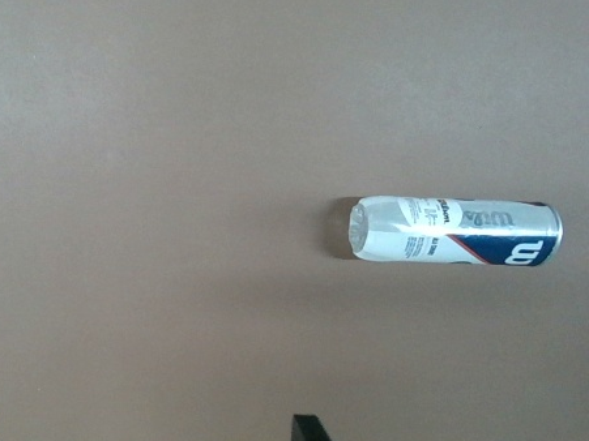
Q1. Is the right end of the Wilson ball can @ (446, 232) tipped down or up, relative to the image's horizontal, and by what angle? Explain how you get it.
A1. Ends: right (562, 235); left (349, 229)
Result: 2 deg down.

